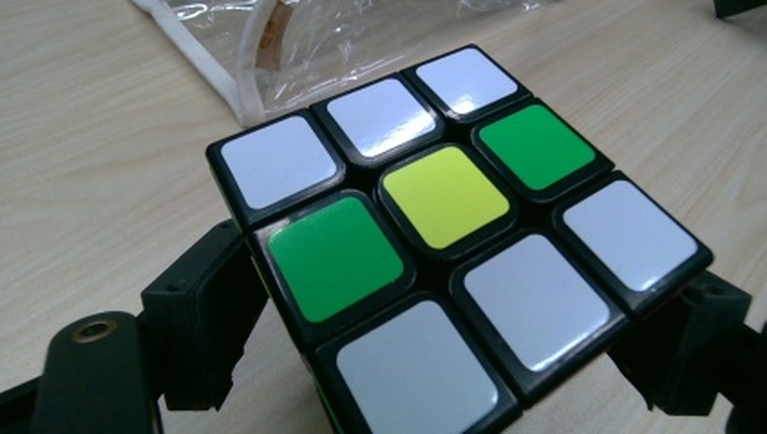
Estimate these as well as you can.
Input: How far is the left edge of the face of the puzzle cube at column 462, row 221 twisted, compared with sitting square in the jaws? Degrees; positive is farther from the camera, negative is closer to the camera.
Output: 0
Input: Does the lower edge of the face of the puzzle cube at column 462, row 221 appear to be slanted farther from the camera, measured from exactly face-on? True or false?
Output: False.
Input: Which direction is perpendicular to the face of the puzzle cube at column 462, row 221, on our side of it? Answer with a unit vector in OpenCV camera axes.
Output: (0.01, -0.50, -0.87)
